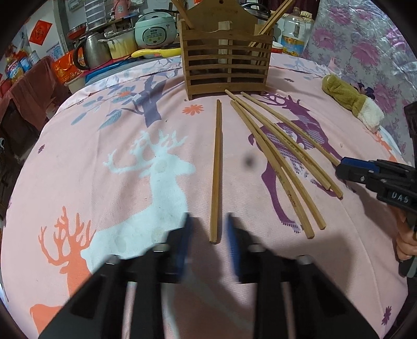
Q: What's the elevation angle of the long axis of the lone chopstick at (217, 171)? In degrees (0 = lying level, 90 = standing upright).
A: 1 deg
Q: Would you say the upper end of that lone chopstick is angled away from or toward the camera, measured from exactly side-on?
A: Away
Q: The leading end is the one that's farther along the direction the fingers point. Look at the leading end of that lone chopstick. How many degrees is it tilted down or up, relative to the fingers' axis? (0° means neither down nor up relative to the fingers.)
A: Up by 40 deg
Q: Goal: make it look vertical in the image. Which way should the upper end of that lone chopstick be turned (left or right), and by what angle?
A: Turn it left by 2 deg
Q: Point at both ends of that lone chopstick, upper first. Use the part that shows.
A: (219, 99) and (213, 243)
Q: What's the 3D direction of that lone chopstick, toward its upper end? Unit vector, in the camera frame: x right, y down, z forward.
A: (0.07, -0.80, 0.60)
